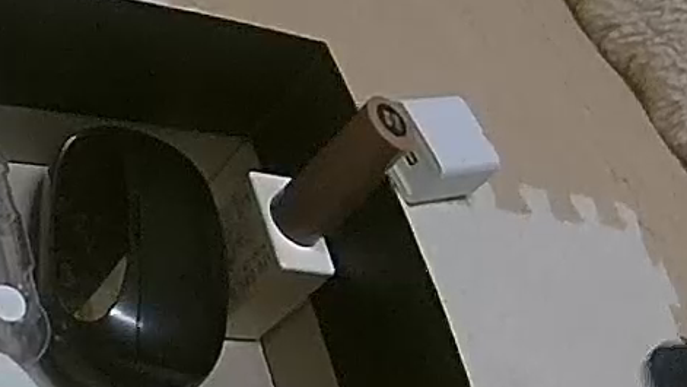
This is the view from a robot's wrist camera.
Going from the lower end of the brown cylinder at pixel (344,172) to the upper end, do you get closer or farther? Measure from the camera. Closer
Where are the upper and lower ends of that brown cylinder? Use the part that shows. (402,110) and (283,234)
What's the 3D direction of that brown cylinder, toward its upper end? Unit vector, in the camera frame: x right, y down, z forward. x=0.60, y=-0.56, z=-0.57
